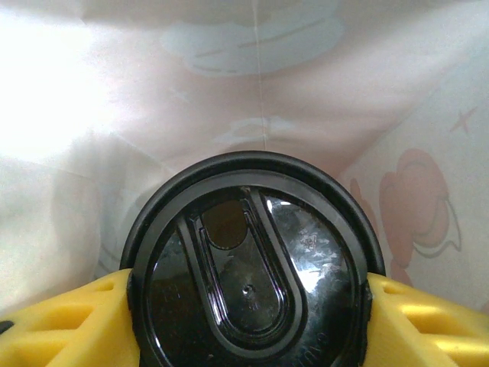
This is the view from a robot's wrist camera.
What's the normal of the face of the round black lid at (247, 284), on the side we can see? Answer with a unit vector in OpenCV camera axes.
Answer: (0.00, -0.11, -0.99)
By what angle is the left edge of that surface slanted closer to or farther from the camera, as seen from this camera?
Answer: 0 deg
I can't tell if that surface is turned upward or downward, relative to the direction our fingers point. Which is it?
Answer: upward
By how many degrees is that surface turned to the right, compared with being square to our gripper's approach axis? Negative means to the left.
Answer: 1
